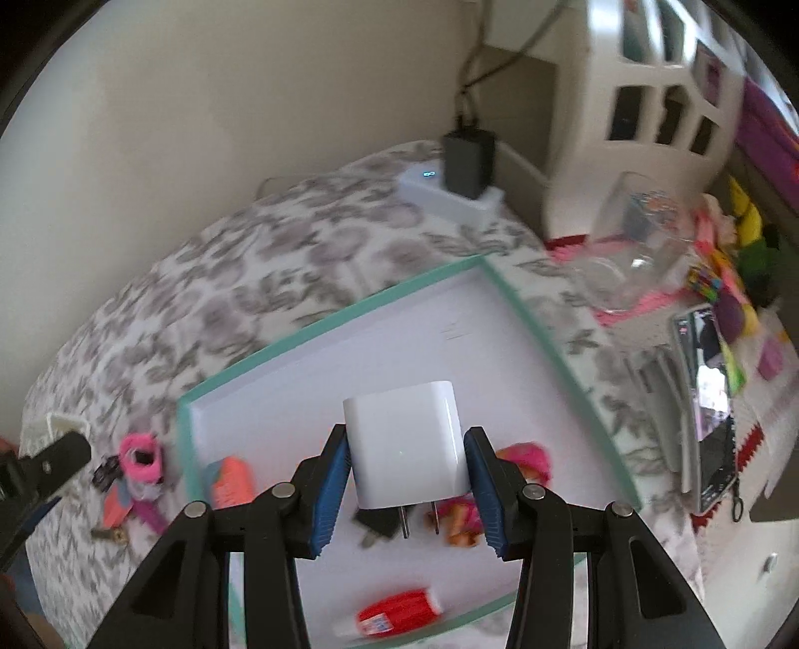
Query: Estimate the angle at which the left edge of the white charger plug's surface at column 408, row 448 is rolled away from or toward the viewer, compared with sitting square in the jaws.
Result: 3° away
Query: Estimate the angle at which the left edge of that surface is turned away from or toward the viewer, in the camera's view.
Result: 2° away
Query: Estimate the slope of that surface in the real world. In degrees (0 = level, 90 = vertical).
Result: 14°
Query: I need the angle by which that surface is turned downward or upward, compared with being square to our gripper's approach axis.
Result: 27° up
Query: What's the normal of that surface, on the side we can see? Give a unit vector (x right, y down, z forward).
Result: x=-0.06, y=-0.30, z=-0.95
